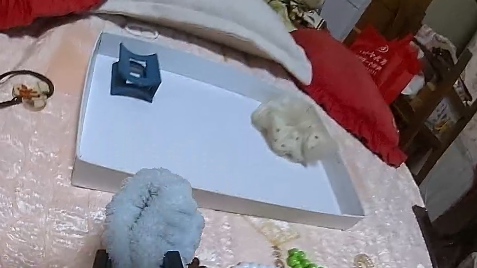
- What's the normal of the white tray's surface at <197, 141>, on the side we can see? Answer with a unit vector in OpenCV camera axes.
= x=0.52, y=-0.67, z=-0.54
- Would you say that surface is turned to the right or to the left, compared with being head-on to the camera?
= to the right
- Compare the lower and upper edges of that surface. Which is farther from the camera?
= the upper edge
